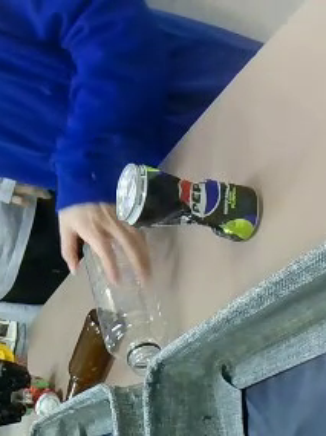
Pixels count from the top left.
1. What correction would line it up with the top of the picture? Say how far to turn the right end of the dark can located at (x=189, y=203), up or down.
Turn it up by 11 degrees.
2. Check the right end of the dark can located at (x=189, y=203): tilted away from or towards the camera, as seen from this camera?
Away from the camera.
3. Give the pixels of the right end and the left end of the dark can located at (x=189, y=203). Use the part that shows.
(x=260, y=217) and (x=117, y=190)
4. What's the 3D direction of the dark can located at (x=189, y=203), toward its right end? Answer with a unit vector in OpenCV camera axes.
[0.91, 0.15, 0.39]
